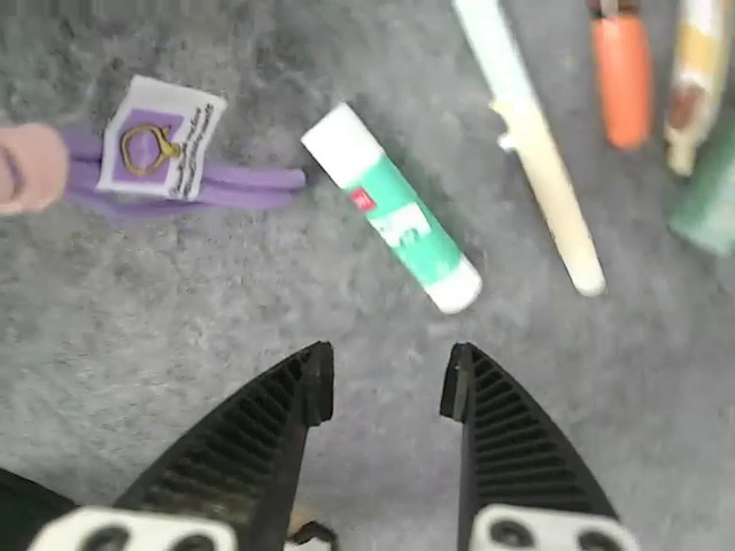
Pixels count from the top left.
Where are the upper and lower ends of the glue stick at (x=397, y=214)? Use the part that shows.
(x=319, y=121) and (x=472, y=303)
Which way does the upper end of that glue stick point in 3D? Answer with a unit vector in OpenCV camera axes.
x=-0.65, y=-0.72, z=-0.24
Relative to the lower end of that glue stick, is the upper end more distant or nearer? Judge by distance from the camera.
Nearer.
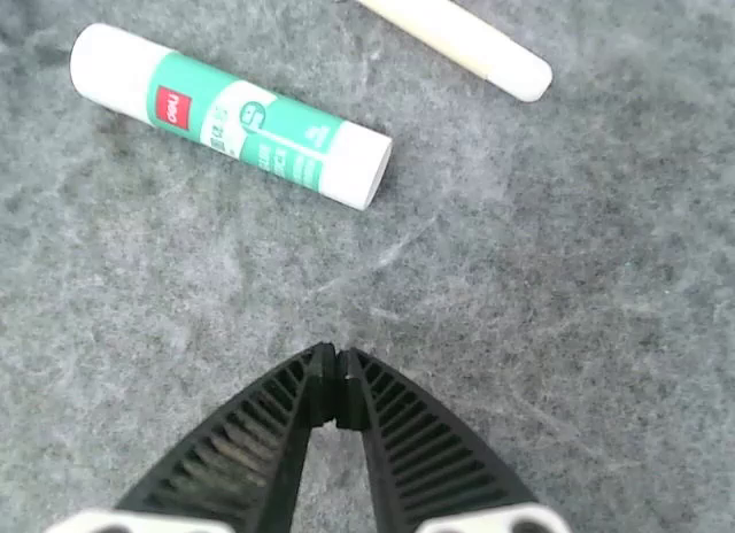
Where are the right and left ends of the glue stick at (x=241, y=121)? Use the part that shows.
(x=381, y=179) and (x=71, y=51)
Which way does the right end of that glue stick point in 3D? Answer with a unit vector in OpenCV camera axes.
x=0.92, y=0.39, z=-0.07
